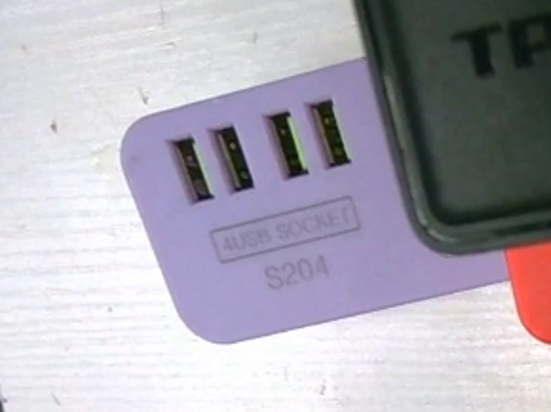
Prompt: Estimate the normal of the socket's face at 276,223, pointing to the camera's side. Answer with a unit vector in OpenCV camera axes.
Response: (-0.54, 0.10, -0.83)

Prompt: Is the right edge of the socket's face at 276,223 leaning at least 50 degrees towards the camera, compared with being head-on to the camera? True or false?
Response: false

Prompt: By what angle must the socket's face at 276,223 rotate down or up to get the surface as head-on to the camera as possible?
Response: turn it 8 degrees up

